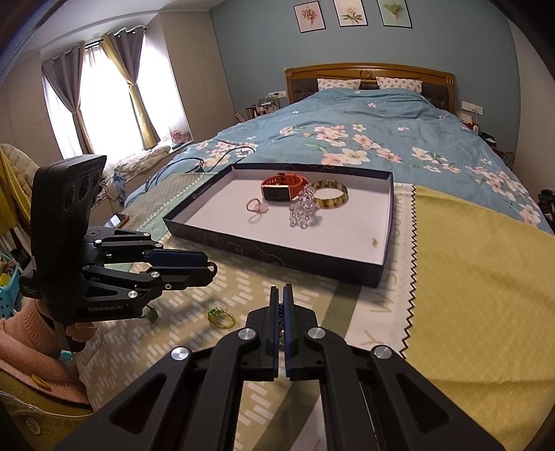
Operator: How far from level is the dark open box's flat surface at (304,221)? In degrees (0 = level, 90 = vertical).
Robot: 0 degrees.
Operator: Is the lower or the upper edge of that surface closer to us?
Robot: Lower.
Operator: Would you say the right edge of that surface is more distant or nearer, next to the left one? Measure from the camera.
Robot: Nearer.
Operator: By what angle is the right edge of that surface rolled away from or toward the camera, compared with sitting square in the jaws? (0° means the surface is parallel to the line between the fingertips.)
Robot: 11 degrees toward.
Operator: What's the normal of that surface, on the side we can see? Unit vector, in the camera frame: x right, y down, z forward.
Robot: (-0.18, -0.77, -0.61)
